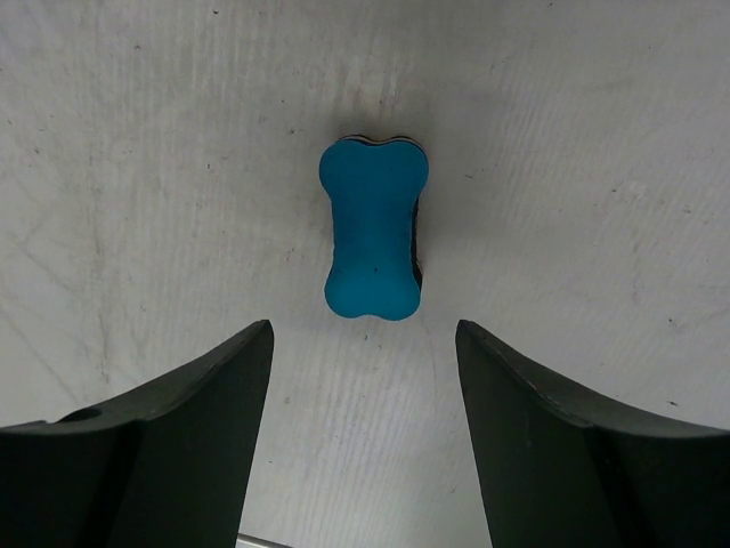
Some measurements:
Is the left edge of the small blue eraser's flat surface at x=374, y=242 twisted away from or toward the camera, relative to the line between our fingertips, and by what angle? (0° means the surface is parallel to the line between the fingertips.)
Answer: 4° away from the camera
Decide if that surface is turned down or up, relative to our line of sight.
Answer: down
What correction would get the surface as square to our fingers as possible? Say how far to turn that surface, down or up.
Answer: turn it 25° down
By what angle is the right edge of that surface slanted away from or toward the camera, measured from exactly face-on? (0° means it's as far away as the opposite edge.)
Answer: 4° toward the camera
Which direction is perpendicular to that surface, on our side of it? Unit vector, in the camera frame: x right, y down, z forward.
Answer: [-0.08, 0.41, -0.91]
